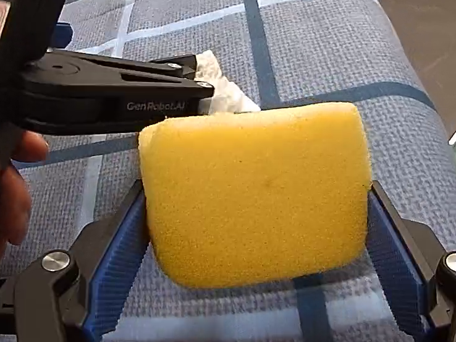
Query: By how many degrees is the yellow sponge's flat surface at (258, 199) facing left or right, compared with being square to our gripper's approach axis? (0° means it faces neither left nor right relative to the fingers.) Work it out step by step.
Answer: Normal (right, down, forward): x=0.02, y=0.06, z=-1.00
Fingers: x=0.06, y=-0.45, z=0.89
Result: 5° right.
